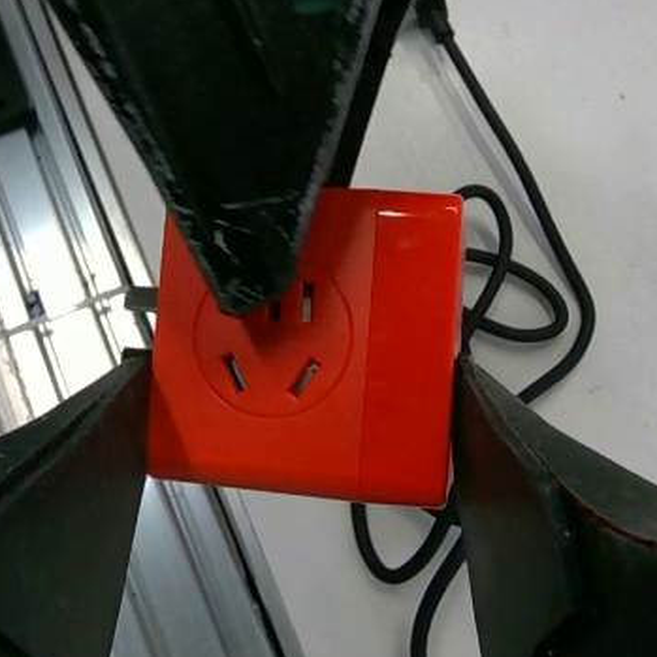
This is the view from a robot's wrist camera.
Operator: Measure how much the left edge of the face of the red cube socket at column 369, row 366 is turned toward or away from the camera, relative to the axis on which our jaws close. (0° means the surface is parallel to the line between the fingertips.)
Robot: 5° away
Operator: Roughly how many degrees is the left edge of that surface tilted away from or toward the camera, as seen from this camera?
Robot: 3° away
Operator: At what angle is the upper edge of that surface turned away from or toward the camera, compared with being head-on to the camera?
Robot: 3° toward
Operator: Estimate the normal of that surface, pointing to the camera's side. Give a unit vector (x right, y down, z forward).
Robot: x=-0.10, y=0.00, z=-0.99
